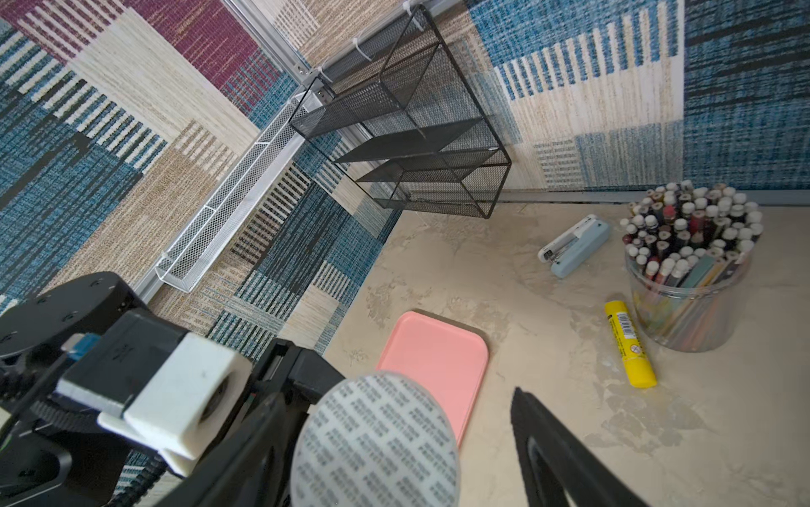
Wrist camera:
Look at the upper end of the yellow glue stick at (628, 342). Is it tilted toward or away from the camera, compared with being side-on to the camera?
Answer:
away from the camera
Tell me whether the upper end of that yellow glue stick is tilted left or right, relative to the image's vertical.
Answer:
left
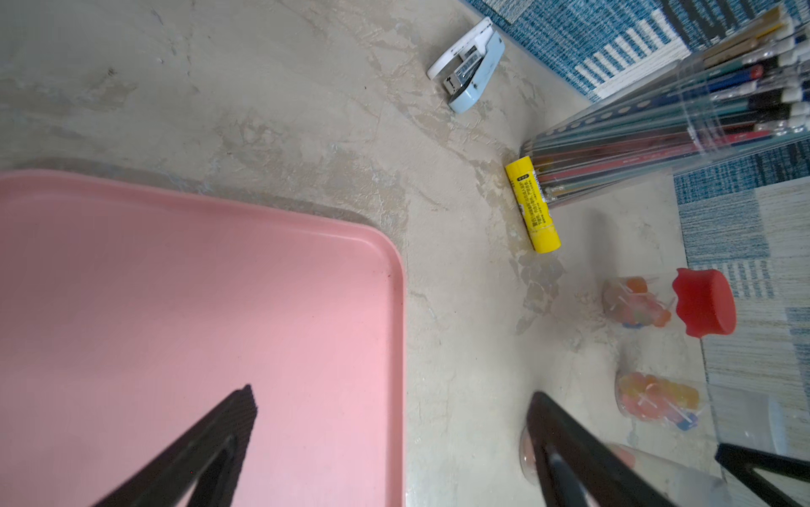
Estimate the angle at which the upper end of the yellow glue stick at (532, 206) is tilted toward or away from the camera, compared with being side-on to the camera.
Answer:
toward the camera by 6°
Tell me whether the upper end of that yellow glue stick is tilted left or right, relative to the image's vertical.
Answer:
left
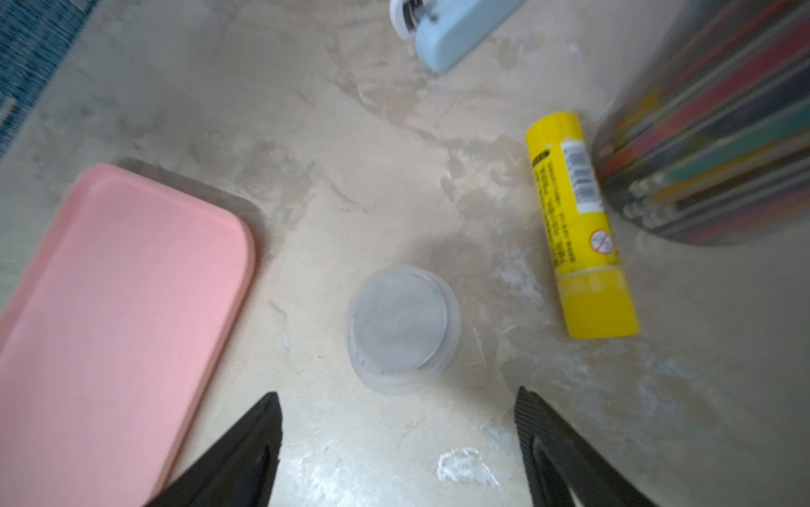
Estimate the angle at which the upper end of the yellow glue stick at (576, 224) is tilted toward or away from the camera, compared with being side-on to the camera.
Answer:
away from the camera by 14°
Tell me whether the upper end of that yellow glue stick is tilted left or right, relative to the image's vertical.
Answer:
left
